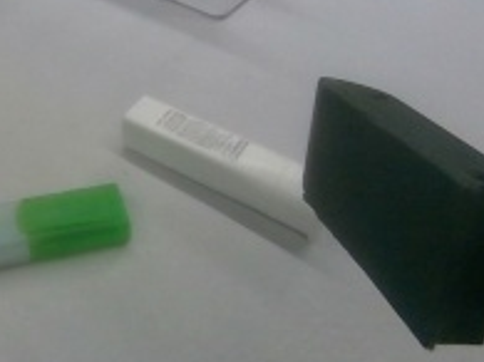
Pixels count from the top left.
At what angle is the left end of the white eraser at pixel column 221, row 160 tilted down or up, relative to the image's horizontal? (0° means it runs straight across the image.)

26 deg up

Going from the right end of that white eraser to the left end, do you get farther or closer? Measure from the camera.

Farther

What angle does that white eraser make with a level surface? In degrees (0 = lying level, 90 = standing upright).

3 deg

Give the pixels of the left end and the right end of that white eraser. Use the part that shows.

column 126, row 114 and column 326, row 212

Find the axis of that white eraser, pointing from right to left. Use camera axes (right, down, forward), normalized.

x=-0.87, y=-0.43, z=0.23

